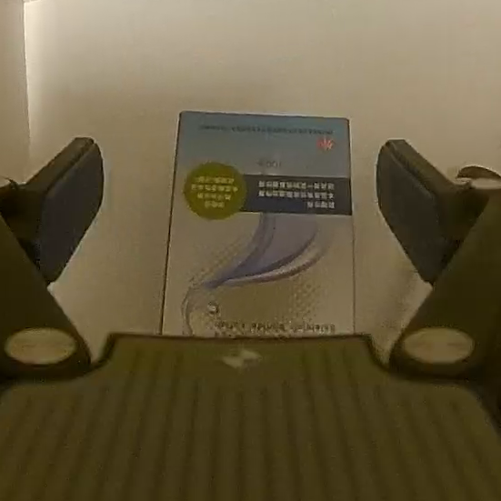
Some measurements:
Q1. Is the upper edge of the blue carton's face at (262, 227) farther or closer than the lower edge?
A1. Farther.

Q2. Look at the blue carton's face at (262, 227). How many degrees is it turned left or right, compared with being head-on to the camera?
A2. 3 deg right.

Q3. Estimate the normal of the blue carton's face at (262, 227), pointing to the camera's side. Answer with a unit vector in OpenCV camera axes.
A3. x=0.04, y=-0.24, z=-0.97

